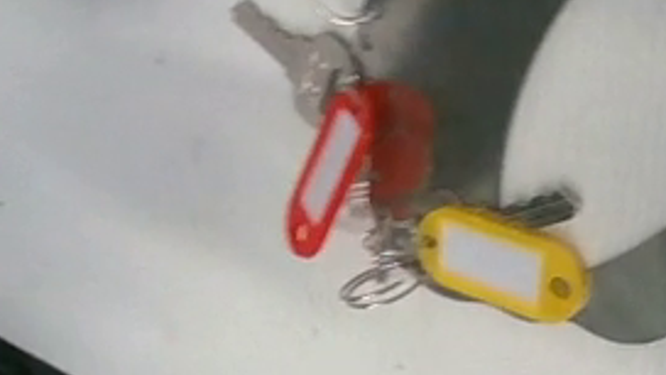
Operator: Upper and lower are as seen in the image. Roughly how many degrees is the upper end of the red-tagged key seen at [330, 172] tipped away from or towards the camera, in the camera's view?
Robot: towards the camera by 31°
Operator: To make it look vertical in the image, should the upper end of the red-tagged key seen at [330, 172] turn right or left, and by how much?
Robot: turn it left by 24°
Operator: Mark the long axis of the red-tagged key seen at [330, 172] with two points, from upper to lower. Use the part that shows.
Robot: [366, 89] and [293, 253]
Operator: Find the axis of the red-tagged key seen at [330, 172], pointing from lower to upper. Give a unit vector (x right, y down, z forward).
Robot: x=0.36, y=-0.78, z=-0.52
